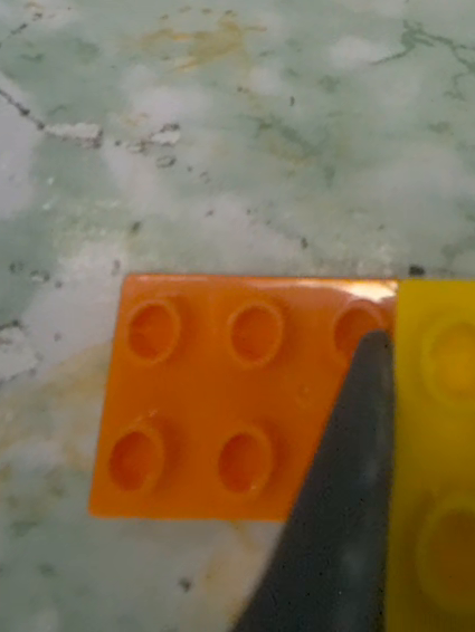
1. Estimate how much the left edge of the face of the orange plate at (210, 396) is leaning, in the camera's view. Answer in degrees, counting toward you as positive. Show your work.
Normal (right, down, forward): x=-0.25, y=0.05, z=-0.97
Result: -16
